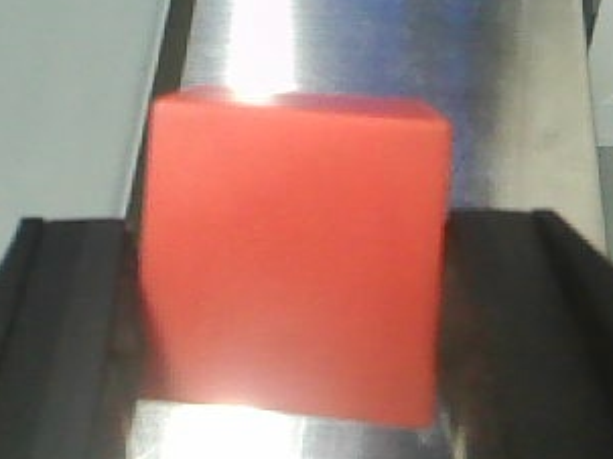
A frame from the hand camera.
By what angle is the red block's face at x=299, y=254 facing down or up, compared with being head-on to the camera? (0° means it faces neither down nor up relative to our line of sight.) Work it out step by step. Normal (right, down, forward): [-0.04, 0.23, -0.97]
Result: Down by 15°.
